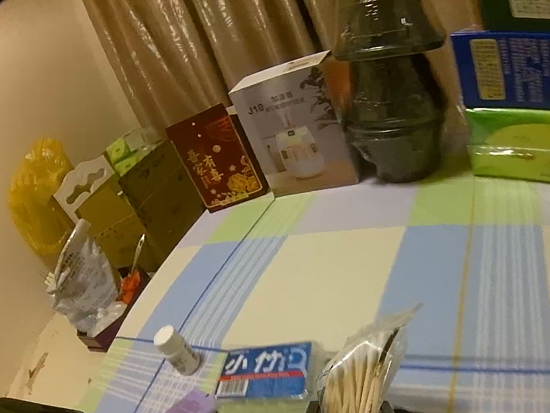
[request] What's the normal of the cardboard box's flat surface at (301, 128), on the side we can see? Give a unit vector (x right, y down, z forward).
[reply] (-0.33, 0.54, -0.78)
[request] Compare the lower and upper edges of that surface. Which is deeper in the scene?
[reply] Lower
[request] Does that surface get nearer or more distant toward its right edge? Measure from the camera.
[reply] Nearer
